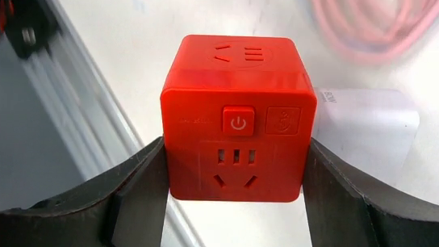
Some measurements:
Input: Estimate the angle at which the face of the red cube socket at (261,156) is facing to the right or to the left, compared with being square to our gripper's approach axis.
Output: To the right by 1°
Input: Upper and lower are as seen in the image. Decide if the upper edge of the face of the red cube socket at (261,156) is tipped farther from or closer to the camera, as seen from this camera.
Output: Closer to the camera
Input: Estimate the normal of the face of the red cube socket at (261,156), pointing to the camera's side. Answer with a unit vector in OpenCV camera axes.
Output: [-0.04, 0.58, -0.81]
